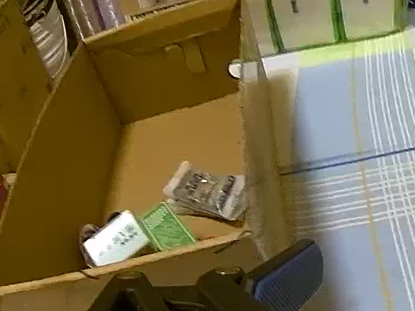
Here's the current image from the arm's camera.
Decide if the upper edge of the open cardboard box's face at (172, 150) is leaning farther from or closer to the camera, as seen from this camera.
Farther
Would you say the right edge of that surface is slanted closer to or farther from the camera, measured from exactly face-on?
Closer
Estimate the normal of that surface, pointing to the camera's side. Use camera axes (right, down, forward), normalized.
[-0.36, -0.69, -0.63]
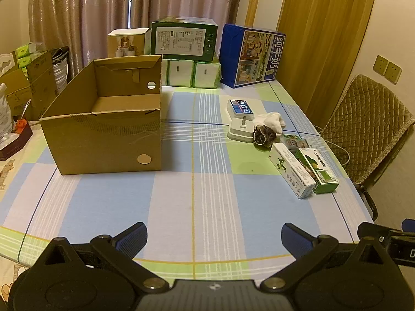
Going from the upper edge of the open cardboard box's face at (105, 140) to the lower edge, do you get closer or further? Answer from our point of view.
Further
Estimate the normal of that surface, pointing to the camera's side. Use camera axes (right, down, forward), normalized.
[0.18, 0.66, -0.73]
